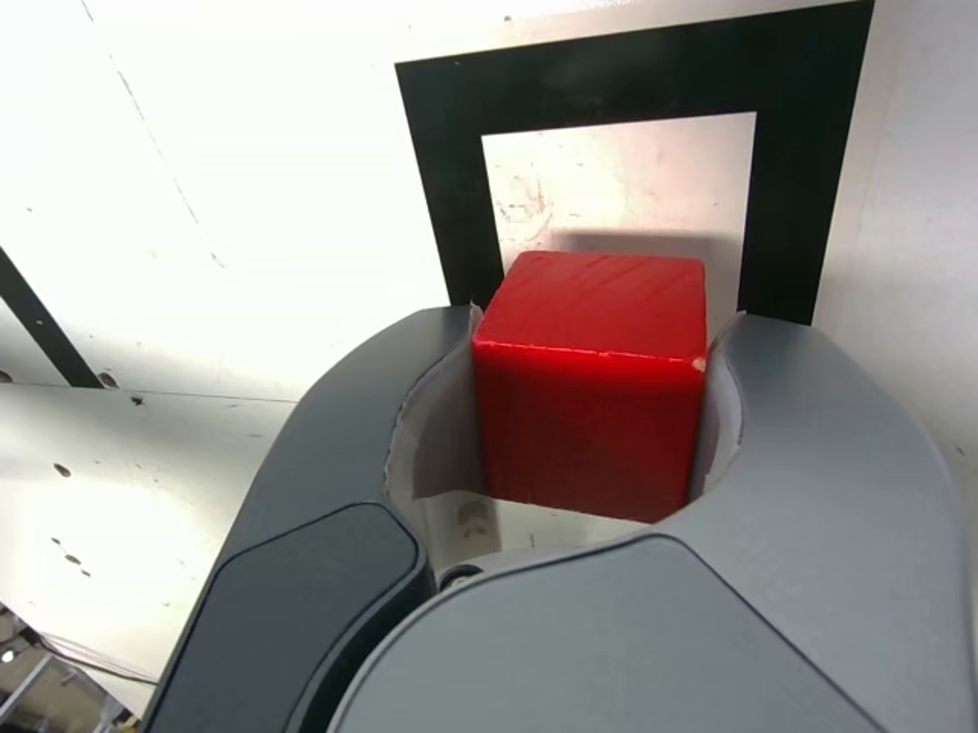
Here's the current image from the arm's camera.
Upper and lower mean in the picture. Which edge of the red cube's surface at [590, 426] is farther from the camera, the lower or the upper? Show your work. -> Normal (right, down, forward): (-0.28, 0.51, -0.81)
Result: Lower.
